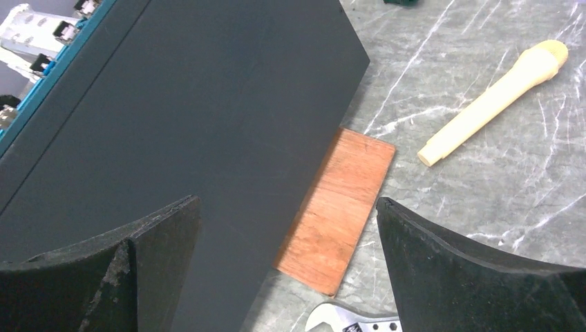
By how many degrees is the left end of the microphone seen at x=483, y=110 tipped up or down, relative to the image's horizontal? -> Down by 40°
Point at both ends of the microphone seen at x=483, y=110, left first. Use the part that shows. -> x=421, y=161 and x=563, y=43
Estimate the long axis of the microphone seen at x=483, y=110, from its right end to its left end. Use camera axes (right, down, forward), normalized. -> [-0.76, 0.64, 0.05]
